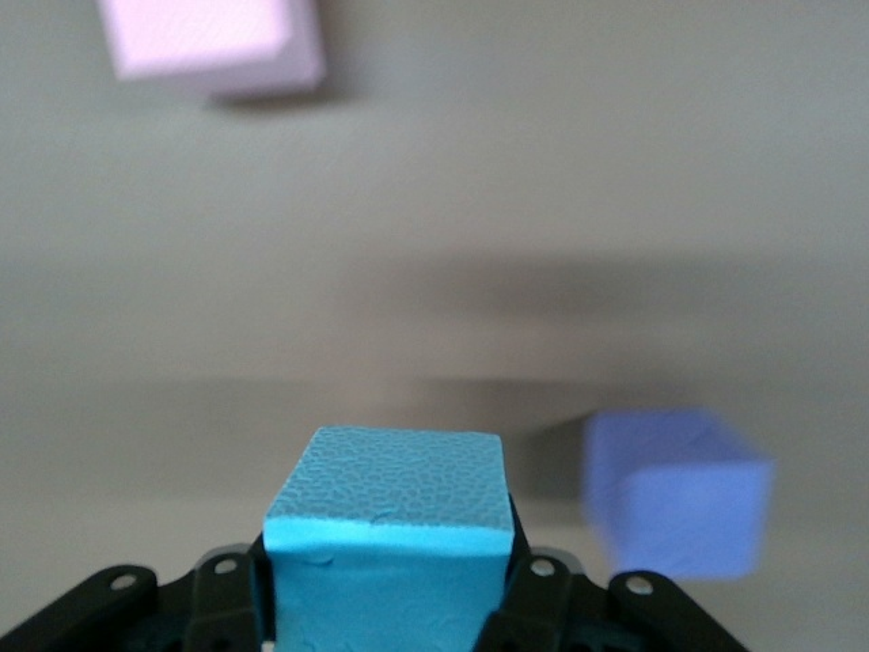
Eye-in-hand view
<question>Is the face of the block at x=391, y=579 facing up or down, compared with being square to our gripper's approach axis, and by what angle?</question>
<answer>1° down</answer>
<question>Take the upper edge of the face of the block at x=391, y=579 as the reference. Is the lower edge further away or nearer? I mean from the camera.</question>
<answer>Further away</answer>
